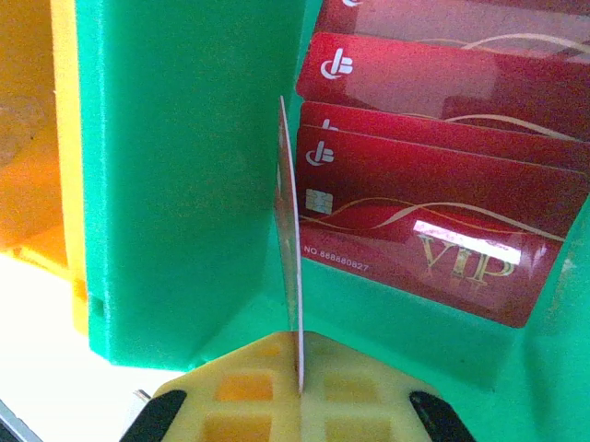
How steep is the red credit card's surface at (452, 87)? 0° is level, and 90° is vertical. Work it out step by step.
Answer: Normal (right, down, forward): x=-0.46, y=0.22, z=-0.86
Up: x=-0.49, y=0.28, z=-0.83
Result: 4°
